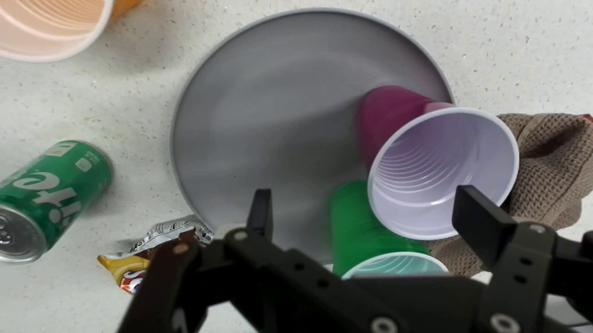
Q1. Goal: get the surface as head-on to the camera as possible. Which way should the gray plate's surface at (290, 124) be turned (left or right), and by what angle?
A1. Turn it 2° left.

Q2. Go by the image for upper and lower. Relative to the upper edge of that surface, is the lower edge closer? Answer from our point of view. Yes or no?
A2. No.

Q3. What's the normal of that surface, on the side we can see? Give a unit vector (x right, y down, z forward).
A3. (0.04, 0.51, -0.86)

